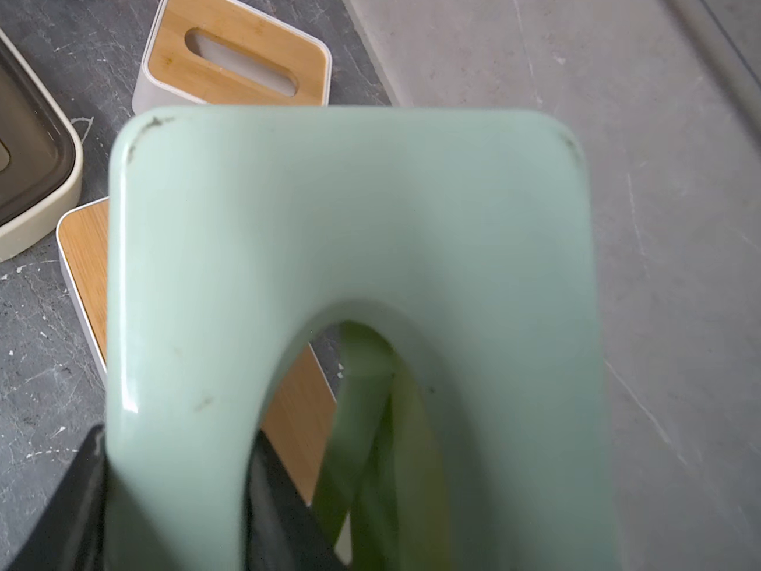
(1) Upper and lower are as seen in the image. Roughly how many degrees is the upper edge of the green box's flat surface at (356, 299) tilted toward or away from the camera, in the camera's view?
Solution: 4 degrees toward
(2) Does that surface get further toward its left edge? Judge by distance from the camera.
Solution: Nope
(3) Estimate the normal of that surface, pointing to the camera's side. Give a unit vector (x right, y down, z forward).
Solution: (0.49, 0.03, -0.87)
